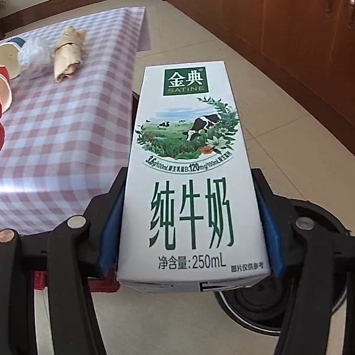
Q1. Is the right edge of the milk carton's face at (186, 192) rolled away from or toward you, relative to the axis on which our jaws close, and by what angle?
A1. Toward by 4°.

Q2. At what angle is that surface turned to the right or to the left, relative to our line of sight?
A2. Left by 5°.

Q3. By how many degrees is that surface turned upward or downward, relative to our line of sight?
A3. Up by 29°.

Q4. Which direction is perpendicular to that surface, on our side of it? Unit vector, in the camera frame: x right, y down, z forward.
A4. (-0.10, -0.53, -0.84)

